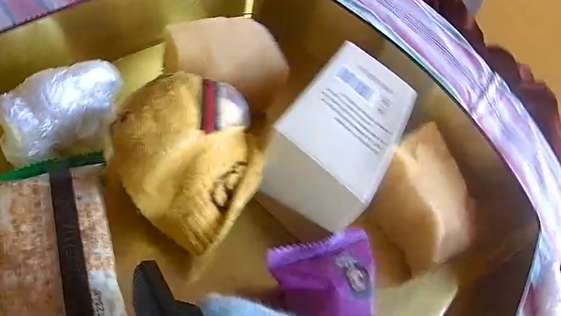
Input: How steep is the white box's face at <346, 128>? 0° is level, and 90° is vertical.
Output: 2 degrees
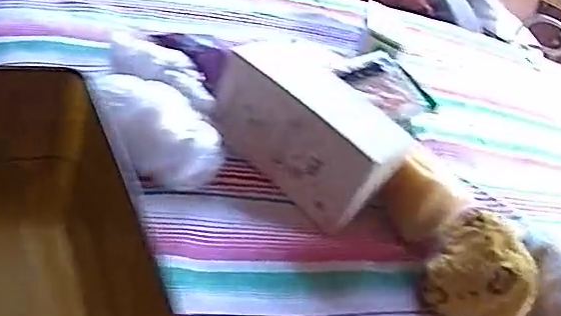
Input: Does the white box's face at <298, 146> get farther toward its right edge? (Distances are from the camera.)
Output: nope
